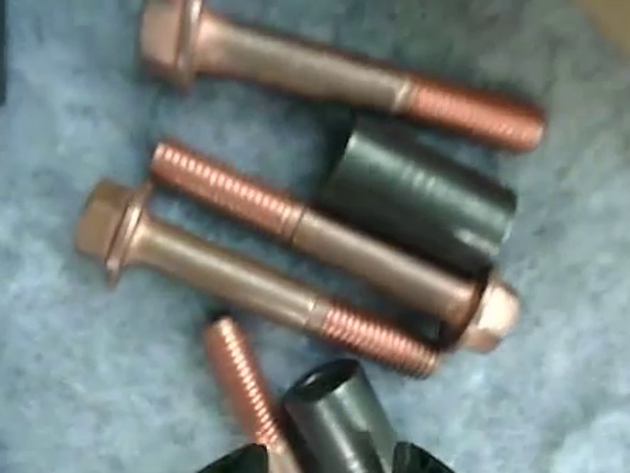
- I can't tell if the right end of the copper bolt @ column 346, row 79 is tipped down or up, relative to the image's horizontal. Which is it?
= down
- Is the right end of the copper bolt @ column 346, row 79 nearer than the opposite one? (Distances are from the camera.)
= no
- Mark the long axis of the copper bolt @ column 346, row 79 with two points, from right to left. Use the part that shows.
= column 544, row 129 and column 141, row 26
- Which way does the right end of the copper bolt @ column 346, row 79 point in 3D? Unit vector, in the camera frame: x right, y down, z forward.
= (0.96, 0.19, 0.19)
